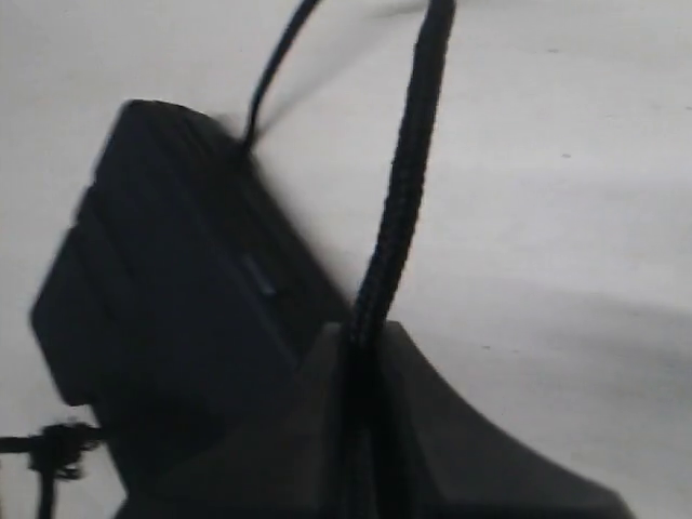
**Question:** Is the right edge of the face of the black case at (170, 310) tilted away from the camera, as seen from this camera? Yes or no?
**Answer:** No.

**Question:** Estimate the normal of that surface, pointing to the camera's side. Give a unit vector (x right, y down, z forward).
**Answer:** x=-0.61, y=0.04, z=-0.79

